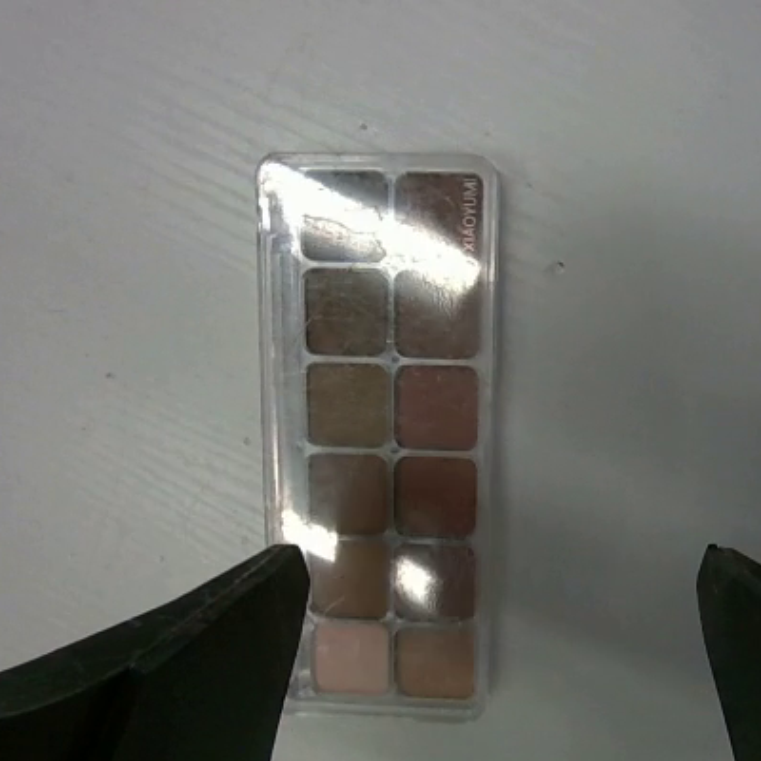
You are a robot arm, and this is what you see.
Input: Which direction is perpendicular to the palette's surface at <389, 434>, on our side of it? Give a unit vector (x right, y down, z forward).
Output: (-0.21, 0.09, -0.97)
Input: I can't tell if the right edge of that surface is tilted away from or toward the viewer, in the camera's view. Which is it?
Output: toward
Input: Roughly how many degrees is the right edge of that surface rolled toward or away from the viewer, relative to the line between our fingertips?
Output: 2 degrees toward
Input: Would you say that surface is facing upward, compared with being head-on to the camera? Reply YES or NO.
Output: NO
